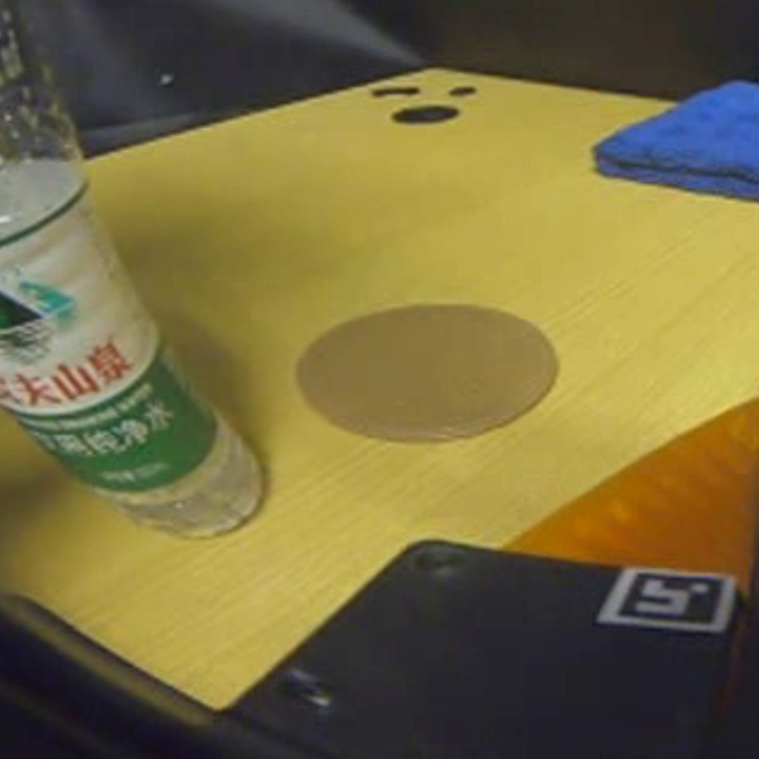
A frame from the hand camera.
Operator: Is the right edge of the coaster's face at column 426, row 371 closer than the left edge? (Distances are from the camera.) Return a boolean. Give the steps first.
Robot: Normal (right, down, forward): [-0.23, -0.78, -0.58]
Result: True
